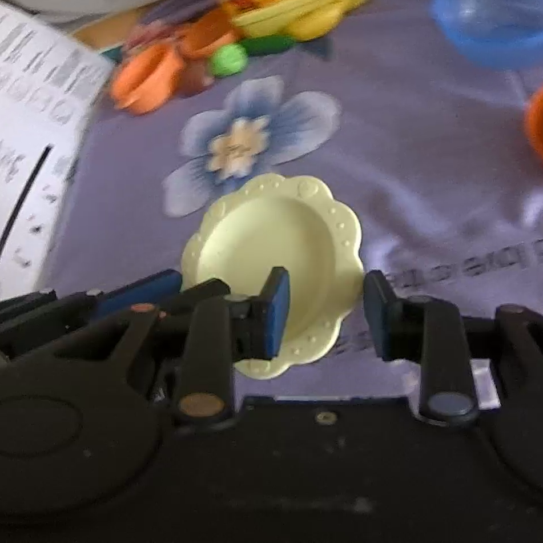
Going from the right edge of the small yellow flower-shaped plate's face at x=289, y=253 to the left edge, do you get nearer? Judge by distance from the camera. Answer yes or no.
No
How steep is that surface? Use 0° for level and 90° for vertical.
4 deg
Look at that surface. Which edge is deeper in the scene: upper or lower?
Upper
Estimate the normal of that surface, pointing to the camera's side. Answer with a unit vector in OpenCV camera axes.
x=-0.54, y=-0.32, z=-0.78
